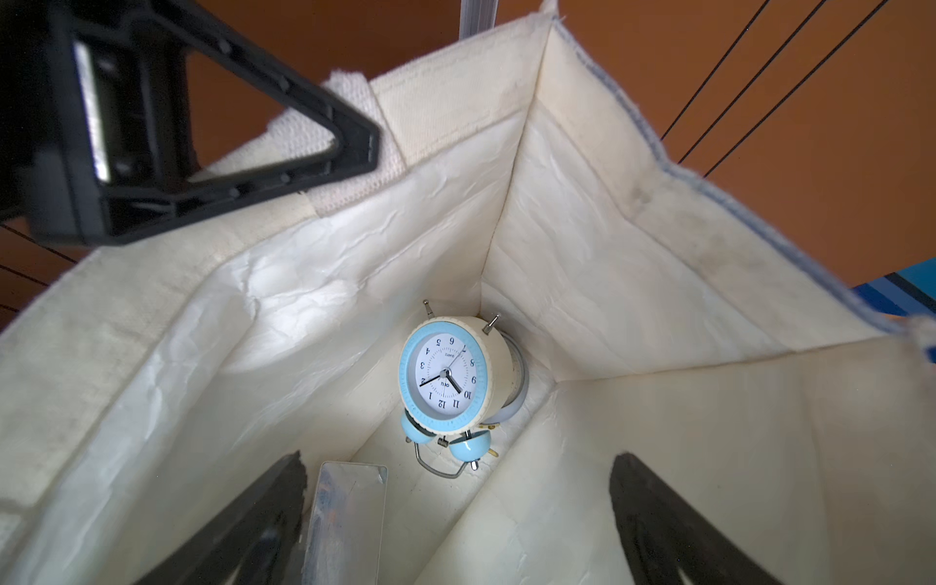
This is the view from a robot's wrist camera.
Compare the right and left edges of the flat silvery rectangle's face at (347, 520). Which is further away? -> Right.
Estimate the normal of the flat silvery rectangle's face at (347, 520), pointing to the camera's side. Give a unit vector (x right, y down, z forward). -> [0.54, -0.51, -0.67]
